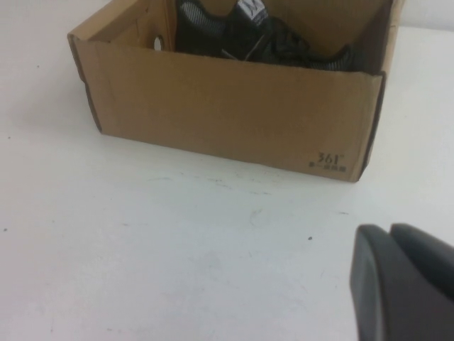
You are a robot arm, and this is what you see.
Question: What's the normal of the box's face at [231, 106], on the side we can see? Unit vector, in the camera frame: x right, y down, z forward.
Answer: (-0.34, 0.66, -0.67)

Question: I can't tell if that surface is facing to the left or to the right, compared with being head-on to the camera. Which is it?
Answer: left

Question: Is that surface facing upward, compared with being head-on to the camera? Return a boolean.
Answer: false

